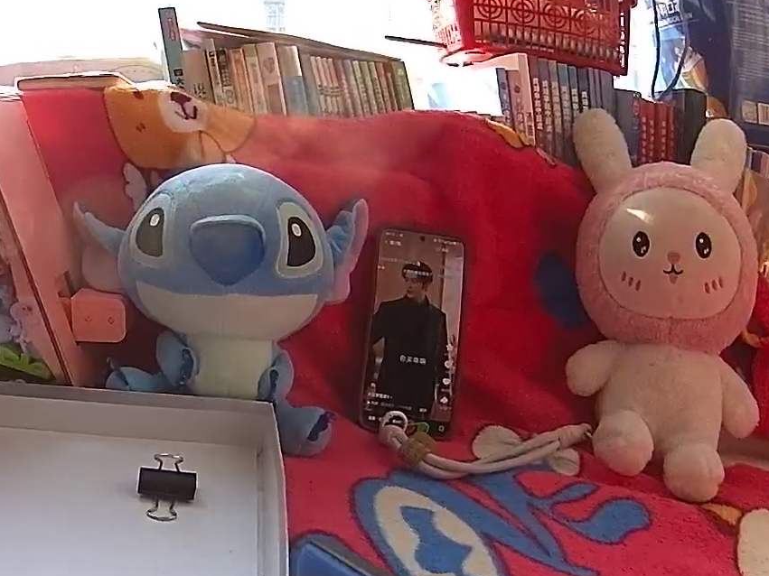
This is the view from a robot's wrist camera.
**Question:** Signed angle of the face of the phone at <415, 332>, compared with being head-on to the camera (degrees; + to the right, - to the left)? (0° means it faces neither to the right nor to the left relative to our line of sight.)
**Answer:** 8

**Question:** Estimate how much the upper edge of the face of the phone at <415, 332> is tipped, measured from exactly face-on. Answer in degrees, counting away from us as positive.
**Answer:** 11

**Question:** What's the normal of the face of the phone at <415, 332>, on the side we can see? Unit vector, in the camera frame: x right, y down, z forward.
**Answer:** (0.10, -0.25, -0.96)

